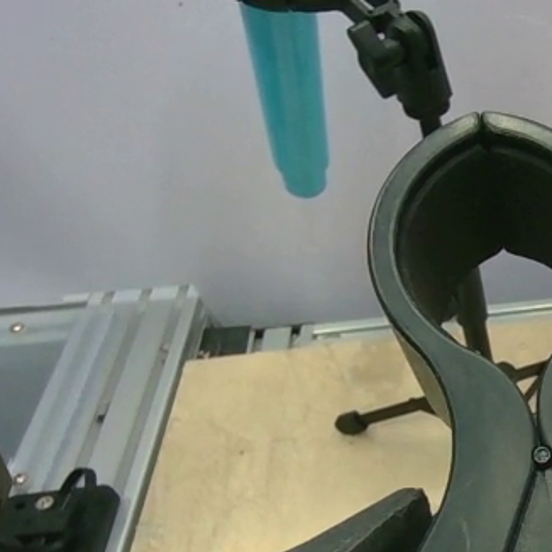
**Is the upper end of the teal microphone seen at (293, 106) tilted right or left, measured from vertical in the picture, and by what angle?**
8 degrees left.

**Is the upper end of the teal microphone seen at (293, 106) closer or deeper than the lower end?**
Closer.

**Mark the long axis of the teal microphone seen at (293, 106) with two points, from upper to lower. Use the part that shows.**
(278, 6) and (306, 197)

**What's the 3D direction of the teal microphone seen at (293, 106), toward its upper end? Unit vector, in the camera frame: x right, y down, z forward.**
[-0.10, -0.57, -0.81]

